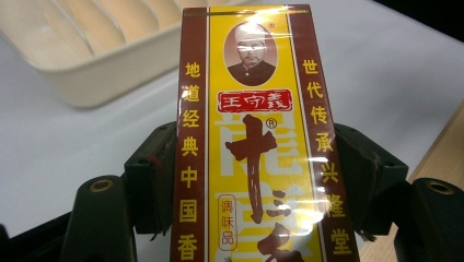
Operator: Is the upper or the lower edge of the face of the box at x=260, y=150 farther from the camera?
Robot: upper
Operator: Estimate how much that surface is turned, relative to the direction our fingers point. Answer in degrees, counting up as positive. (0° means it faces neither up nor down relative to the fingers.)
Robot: 39
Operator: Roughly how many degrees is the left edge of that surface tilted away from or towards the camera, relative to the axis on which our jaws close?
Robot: 0 degrees
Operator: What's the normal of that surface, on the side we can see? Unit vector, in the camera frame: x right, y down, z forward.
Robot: (0.00, -0.37, -0.93)
